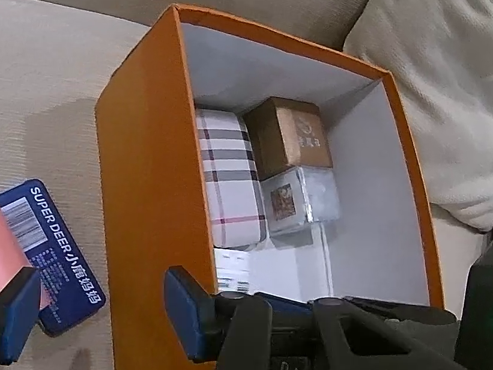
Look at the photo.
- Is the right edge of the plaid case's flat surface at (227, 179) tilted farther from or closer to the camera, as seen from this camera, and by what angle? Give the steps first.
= Normal (right, down, forward): [0.63, -0.29, -0.72]
Result: Farther from the camera by 39°
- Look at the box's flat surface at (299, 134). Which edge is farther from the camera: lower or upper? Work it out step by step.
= Normal (right, down, forward): [0.60, -0.30, -0.74]
Result: The upper edge
